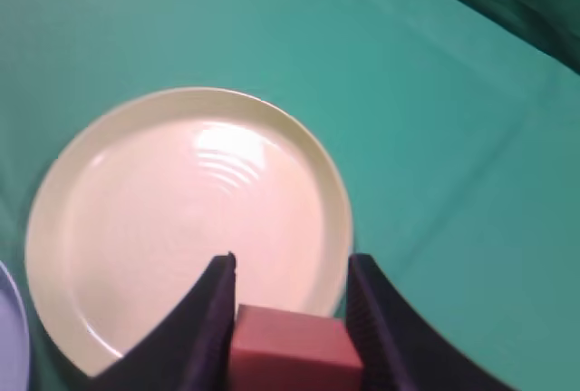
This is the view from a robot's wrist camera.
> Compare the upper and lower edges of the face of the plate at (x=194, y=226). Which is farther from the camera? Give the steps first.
Normal (right, down, forward): (0.02, -0.45, -0.89)
Result: upper
